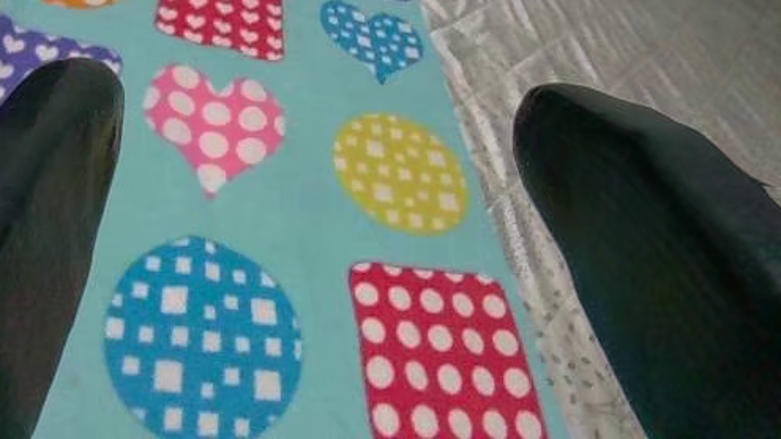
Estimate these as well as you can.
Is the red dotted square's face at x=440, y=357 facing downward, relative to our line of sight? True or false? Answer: false
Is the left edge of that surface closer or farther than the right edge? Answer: closer
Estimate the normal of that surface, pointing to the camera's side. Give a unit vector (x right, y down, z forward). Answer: (0.44, -0.55, -0.71)
